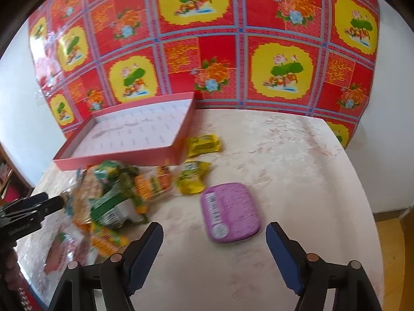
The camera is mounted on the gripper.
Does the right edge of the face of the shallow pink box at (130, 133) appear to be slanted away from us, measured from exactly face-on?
no
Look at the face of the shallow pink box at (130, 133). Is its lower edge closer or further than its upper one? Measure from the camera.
closer
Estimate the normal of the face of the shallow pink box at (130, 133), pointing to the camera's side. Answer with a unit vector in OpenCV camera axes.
x=-0.10, y=-0.73, z=-0.68
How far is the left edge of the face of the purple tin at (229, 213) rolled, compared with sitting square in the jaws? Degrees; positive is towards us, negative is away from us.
-2
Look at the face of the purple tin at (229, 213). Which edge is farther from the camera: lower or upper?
upper
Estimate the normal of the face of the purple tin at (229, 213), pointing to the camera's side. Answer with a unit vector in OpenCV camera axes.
x=-0.07, y=-0.73, z=-0.68
